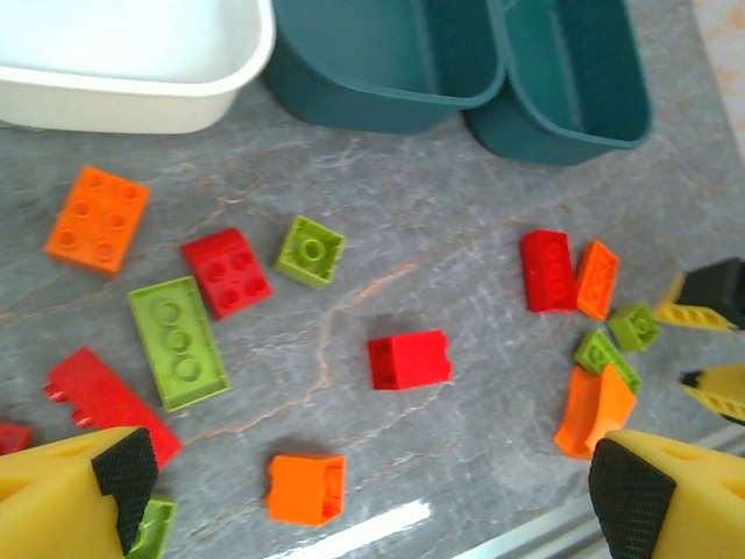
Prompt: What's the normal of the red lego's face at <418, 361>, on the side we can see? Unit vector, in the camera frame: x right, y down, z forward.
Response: [0.46, -0.20, -0.86]

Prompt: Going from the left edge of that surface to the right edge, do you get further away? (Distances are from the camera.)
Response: Yes

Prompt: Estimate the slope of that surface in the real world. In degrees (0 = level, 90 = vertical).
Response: 1°

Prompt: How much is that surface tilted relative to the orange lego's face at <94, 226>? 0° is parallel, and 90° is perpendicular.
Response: 1°

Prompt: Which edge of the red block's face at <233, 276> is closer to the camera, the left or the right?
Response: The left edge

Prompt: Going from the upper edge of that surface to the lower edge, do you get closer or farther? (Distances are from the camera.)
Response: Closer

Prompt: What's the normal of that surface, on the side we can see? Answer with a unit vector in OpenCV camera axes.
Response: [0.44, -0.23, -0.87]

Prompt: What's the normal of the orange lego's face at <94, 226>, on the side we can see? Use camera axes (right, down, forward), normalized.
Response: [0.47, -0.20, -0.86]

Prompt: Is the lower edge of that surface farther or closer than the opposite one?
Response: Closer

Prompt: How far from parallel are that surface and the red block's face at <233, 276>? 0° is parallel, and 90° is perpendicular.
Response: 3°

